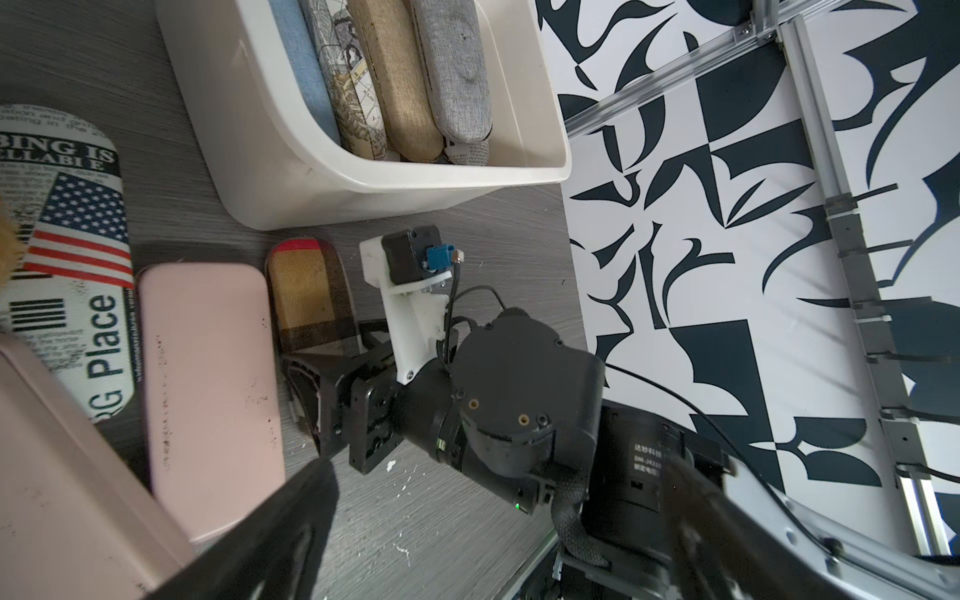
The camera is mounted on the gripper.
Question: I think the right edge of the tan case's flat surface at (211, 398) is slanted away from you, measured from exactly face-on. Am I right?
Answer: Yes.

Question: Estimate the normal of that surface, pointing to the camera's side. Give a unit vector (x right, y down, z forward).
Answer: (0.76, -0.16, -0.63)

